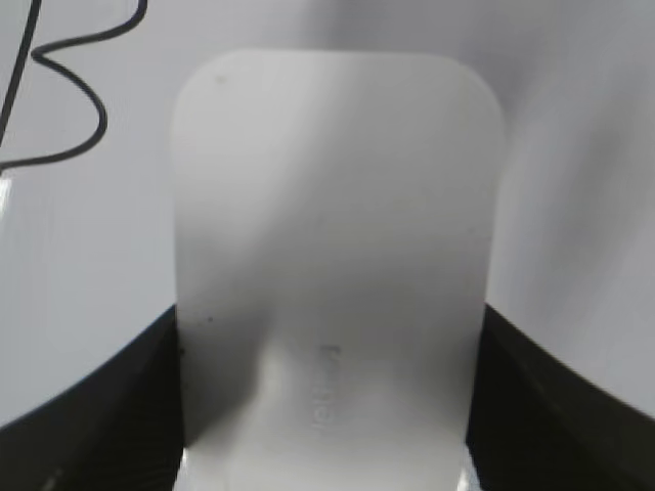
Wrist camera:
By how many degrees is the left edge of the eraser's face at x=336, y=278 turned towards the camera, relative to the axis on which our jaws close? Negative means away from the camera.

-2

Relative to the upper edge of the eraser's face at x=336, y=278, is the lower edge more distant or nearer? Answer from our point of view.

More distant.

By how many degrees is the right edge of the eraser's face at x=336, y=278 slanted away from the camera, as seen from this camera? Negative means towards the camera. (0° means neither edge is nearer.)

0

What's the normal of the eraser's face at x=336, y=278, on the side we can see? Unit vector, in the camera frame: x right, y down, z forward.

[-0.01, 0.19, -0.98]

